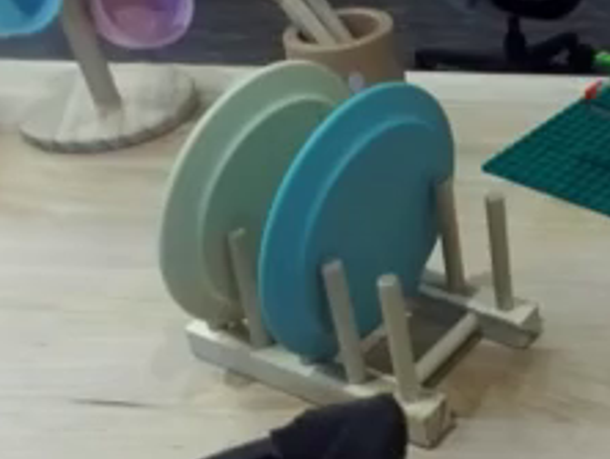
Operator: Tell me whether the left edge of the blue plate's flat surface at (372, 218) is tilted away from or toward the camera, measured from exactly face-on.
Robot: toward the camera
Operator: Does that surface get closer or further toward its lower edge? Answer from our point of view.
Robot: further
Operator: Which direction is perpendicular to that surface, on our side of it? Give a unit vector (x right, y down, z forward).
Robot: x=0.74, y=0.35, z=-0.58
